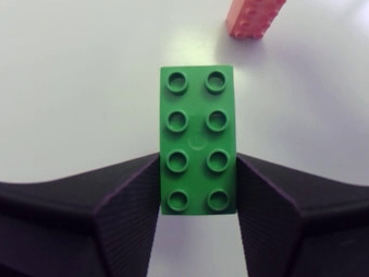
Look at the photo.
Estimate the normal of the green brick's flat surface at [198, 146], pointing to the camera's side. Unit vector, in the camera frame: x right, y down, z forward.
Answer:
(-0.06, 0.00, -1.00)
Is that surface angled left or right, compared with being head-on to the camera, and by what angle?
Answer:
0 degrees
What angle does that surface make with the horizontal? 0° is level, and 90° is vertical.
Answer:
11 degrees
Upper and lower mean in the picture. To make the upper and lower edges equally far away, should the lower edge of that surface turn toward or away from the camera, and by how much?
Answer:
turn it 2 degrees toward the camera
